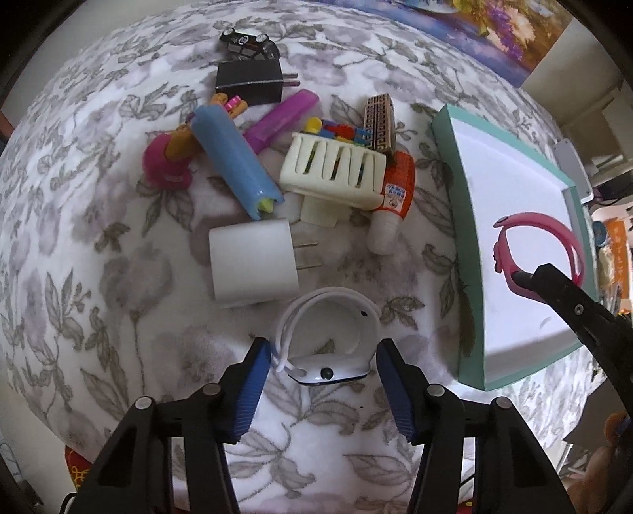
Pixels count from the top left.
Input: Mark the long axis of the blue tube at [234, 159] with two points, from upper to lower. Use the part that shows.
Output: [200, 106] and [269, 212]
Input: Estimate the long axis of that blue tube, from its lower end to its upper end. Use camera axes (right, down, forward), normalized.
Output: [-0.52, -0.81, -0.27]
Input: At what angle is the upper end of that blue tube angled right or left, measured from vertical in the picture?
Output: left by 33°
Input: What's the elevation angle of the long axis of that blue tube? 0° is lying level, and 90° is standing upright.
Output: 21°
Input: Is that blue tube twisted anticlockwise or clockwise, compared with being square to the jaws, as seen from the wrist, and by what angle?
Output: anticlockwise by 32°
